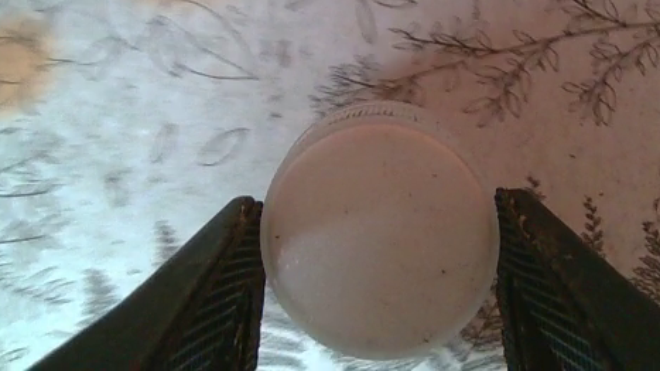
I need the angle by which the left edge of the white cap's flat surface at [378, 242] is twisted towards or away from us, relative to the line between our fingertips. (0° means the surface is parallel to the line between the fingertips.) 1 degree away
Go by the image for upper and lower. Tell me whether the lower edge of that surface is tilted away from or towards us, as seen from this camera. away
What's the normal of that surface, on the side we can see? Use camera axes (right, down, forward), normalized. (-0.11, 0.21, -0.97)
